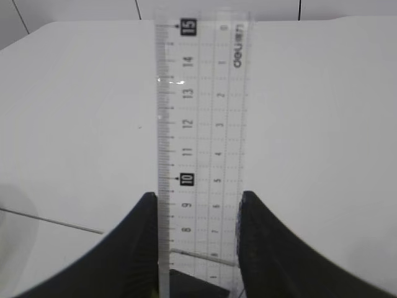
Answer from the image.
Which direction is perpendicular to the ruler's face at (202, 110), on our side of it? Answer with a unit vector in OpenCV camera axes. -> [0.00, 0.25, -0.97]
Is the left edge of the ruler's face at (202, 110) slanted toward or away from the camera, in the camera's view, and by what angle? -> Toward the camera by 1°
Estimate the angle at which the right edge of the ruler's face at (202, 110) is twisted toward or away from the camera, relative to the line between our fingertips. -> Toward the camera by 1°
